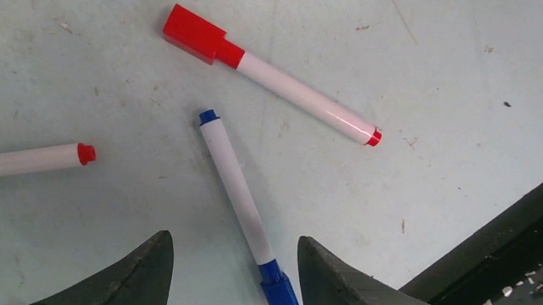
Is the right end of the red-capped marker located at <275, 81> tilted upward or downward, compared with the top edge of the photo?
down

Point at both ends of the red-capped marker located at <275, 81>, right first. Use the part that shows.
<379, 141> and <167, 18>

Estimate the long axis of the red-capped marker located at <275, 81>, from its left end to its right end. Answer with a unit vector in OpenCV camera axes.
[0.86, 0.47, 0.19]

